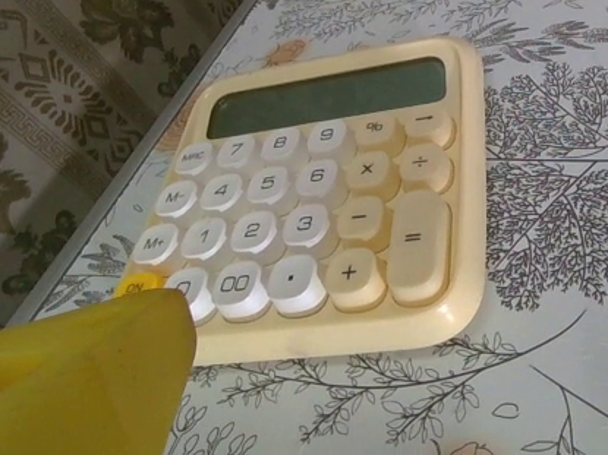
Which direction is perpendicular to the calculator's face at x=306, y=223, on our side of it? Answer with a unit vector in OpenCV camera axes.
x=-0.43, y=-0.56, z=-0.71
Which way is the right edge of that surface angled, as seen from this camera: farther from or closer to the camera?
closer
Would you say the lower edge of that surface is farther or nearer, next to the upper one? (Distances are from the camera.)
nearer
